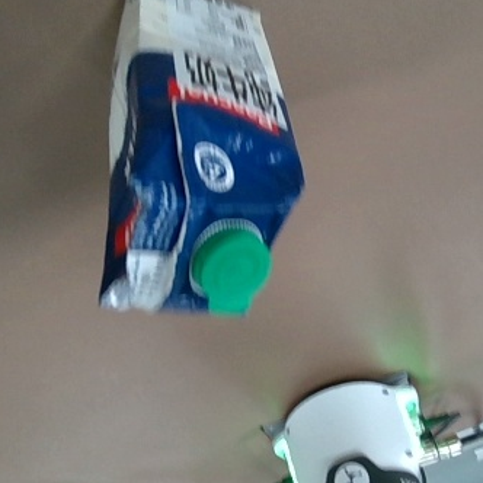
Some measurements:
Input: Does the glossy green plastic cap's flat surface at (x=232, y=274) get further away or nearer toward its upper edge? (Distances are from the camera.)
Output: nearer
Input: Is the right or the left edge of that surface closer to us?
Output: left
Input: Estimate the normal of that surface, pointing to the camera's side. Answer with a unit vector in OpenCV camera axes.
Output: [0.33, 0.46, -0.82]
